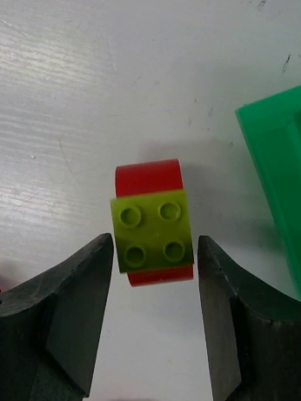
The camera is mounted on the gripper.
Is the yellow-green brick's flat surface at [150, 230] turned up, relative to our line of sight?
No

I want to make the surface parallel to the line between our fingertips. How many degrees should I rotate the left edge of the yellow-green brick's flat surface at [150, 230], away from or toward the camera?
Turn it away from the camera by 3°

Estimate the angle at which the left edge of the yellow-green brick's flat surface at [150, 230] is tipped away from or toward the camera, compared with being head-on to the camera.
0°

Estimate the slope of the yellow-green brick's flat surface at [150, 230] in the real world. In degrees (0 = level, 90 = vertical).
5°

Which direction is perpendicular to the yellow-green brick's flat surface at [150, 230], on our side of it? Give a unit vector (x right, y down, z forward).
x=-0.01, y=0.14, z=-0.99

